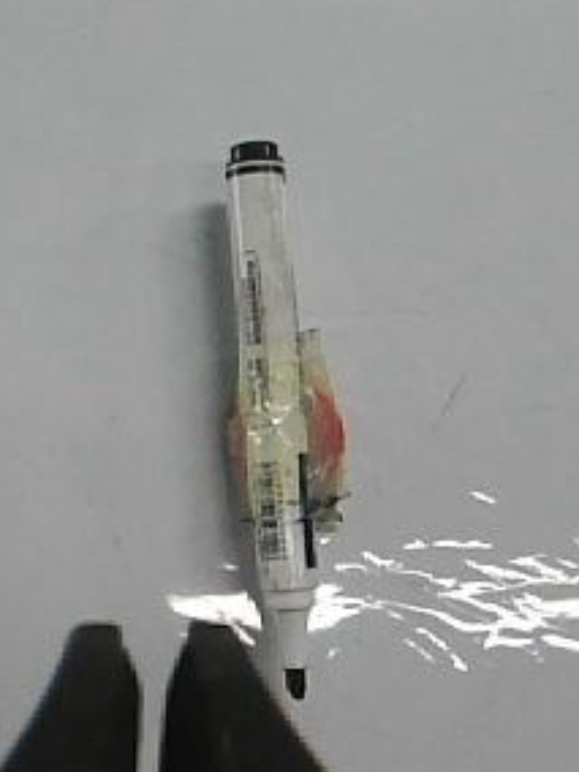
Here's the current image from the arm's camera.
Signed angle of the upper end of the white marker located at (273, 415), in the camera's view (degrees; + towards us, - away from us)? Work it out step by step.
Ends: upper (253, 141); lower (295, 697)
Axis, lower to upper (right, down, forward): (-0.07, -0.99, 0.09)
Result: -4
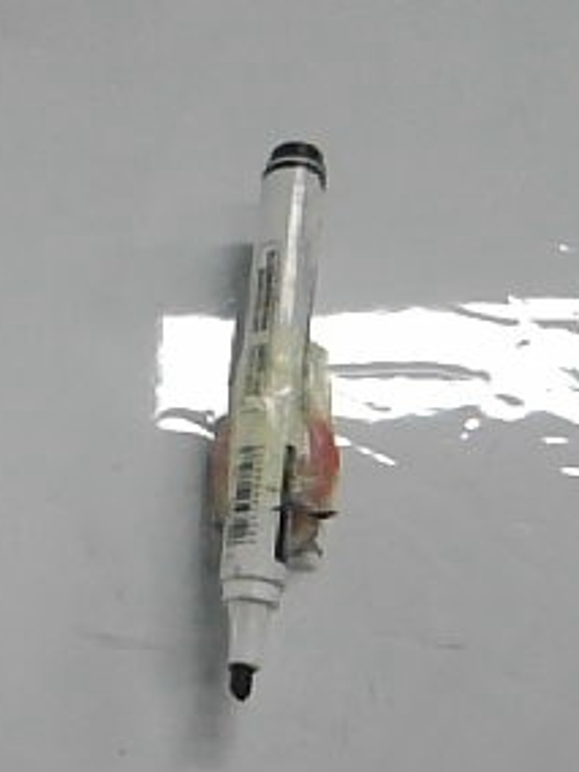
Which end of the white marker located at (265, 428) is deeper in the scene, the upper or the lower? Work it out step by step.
Ends: lower (241, 697); upper (292, 142)
Axis, upper to lower (right, down, forward): (-0.06, 0.89, -0.46)
Result: The upper end.
